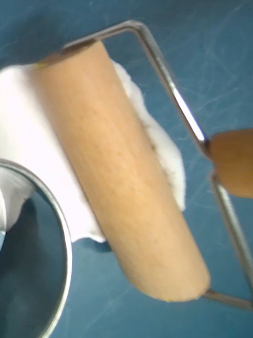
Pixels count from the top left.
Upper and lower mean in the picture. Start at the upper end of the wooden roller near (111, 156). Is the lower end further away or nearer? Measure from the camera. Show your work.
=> Ends: lower (180, 301); upper (61, 50)
Axis, upper to lower (right, down, forward): x=0.28, y=0.85, z=0.45
Result: further away
